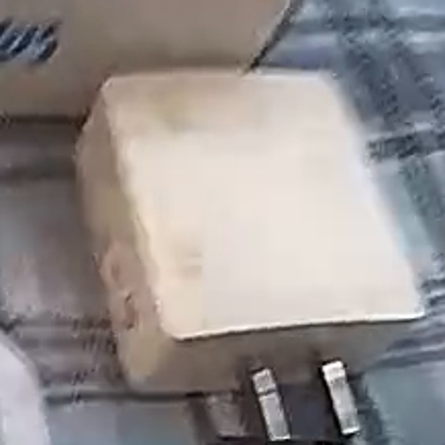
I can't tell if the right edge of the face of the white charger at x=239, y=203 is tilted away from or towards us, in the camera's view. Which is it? away
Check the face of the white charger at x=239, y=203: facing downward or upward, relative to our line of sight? up
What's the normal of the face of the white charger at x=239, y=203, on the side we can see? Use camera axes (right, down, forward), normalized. [0.38, -0.52, -0.77]
